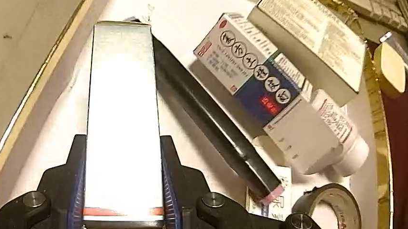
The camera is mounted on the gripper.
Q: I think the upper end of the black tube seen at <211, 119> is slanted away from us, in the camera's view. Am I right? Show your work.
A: Ends: upper <147, 40>; lower <271, 200>
Axis, lower to upper (right, down, forward): [-0.60, -0.76, 0.24]
Result: yes
